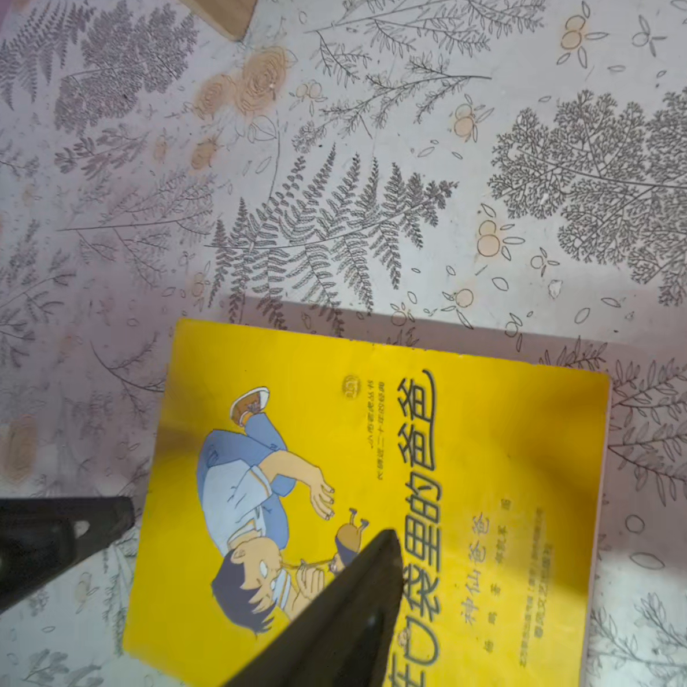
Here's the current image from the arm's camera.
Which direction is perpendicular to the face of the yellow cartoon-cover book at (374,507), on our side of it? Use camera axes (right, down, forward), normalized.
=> (-0.69, -0.11, -0.72)
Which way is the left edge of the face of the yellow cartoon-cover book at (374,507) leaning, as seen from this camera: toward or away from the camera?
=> away
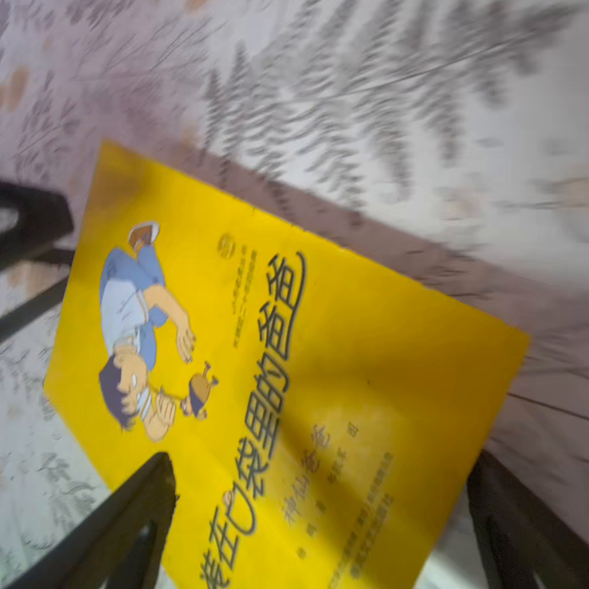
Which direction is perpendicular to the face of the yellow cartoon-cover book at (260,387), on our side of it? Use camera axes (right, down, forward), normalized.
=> (-0.55, -0.03, -0.83)
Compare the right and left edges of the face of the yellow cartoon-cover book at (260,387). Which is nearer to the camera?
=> right
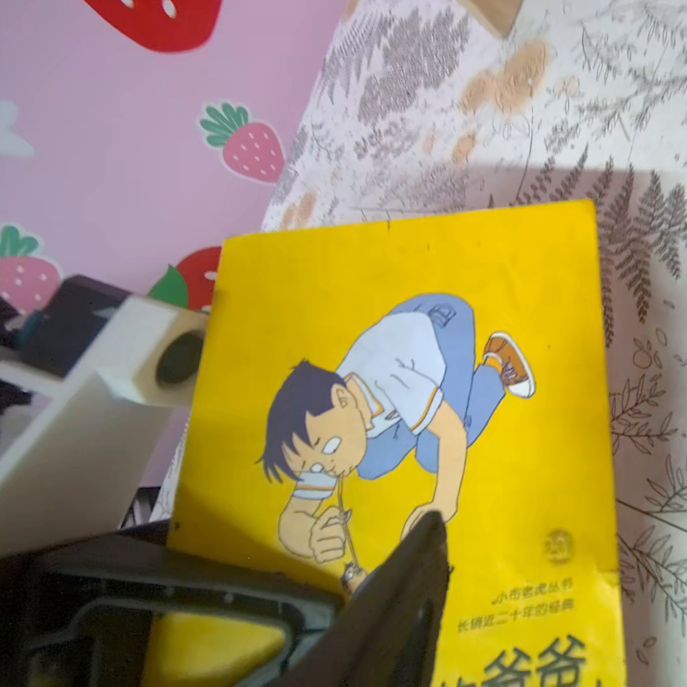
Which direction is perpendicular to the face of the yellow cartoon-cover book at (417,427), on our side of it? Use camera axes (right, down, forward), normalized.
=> (-0.51, -0.17, -0.84)
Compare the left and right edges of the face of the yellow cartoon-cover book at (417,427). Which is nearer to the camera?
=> right
